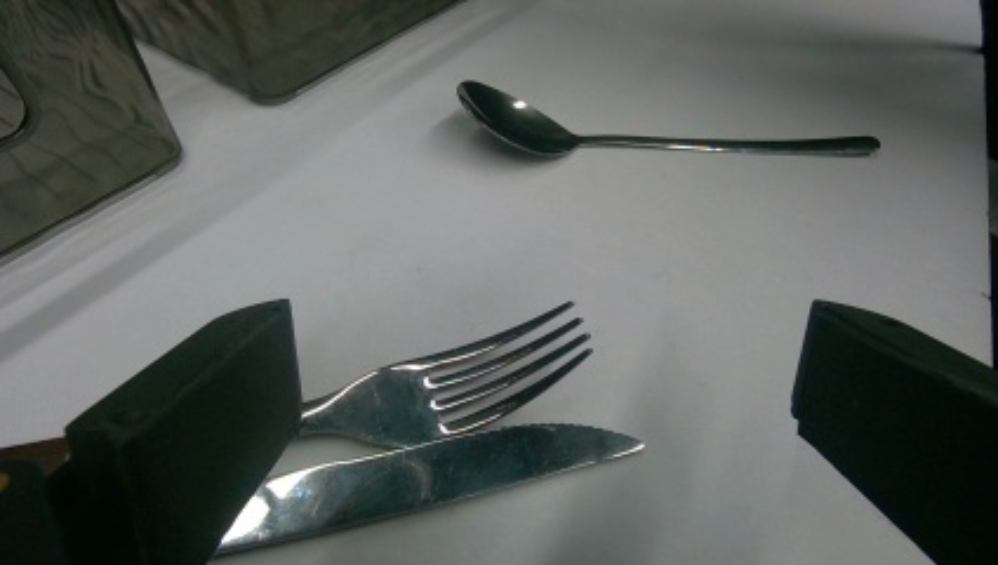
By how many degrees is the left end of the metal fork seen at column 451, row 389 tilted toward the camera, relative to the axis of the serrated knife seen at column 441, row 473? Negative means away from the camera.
4
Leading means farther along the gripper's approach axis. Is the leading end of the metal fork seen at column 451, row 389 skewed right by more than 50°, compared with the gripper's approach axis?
Yes.
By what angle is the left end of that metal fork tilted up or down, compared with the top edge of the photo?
16° down.
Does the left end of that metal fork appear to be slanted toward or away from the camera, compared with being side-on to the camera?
Toward.
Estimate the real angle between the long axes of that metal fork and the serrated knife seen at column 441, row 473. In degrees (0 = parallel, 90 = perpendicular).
7°.
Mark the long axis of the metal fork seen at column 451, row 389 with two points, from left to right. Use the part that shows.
column 299, row 432 and column 591, row 349
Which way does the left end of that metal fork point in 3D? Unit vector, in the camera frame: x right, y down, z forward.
(-0.92, 0.21, -0.33)
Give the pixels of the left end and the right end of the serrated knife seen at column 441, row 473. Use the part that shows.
column 216, row 521 and column 639, row 430
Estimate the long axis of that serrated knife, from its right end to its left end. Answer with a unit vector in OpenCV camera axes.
(-0.96, 0.13, -0.24)
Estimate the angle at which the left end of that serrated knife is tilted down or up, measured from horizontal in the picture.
12° down.
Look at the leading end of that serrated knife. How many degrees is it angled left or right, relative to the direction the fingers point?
75° right.
